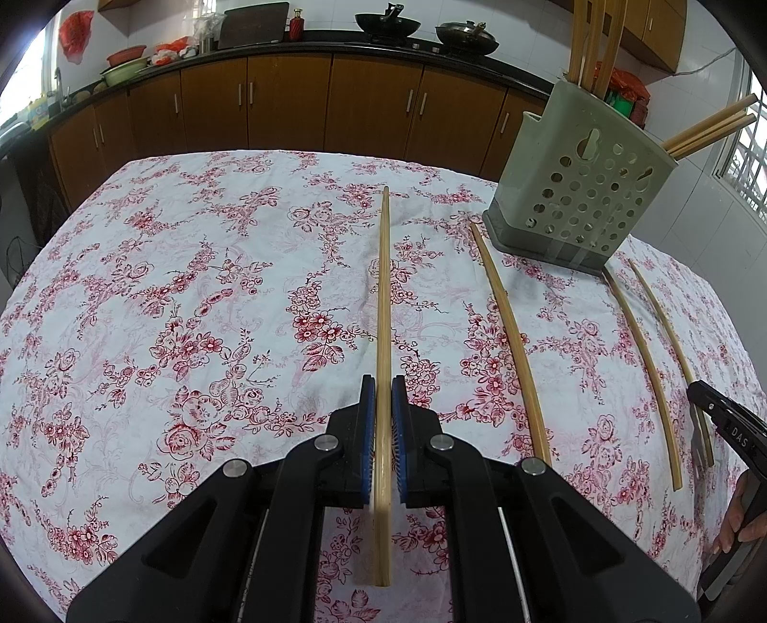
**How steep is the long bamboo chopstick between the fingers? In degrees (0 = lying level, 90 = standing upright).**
0°

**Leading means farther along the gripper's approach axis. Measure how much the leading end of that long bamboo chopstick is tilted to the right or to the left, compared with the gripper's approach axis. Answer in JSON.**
{"direction": "right", "degrees": 1}

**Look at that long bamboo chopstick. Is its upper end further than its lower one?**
yes

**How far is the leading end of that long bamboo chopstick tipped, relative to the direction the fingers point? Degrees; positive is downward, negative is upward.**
-36

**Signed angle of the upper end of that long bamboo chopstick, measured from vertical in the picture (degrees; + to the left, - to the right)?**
0

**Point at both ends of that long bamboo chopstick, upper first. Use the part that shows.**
column 384, row 185 and column 381, row 587

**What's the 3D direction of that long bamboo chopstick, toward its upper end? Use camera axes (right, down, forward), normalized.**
(0.01, -0.78, 0.63)

